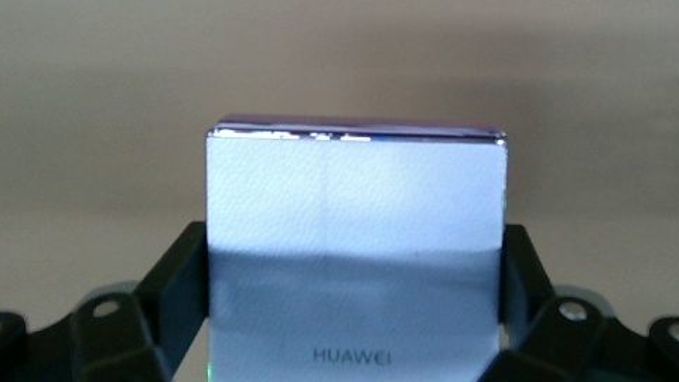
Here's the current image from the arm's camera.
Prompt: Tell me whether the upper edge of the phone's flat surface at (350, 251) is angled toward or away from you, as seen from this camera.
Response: Toward

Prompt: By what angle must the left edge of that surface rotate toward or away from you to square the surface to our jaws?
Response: Turn it 1 degree toward me

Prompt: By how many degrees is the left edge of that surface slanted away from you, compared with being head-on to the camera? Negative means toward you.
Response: 6

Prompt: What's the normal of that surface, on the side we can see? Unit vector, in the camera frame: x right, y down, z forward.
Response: [-0.12, 0.33, -0.94]

